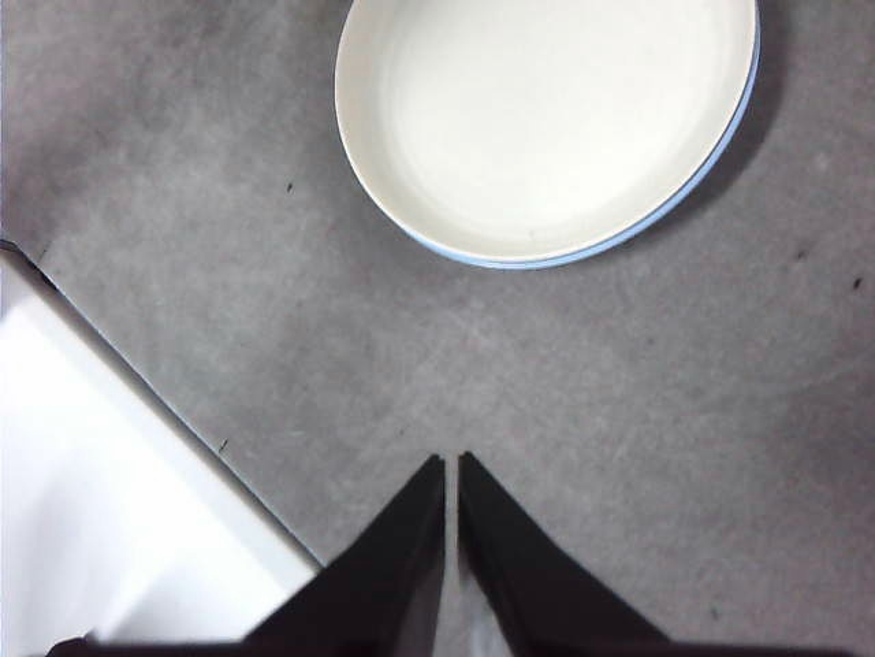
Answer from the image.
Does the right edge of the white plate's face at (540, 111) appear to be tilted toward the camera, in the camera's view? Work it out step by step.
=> Normal (right, down, forward): x=-0.40, y=-0.19, z=-0.90
Result: yes
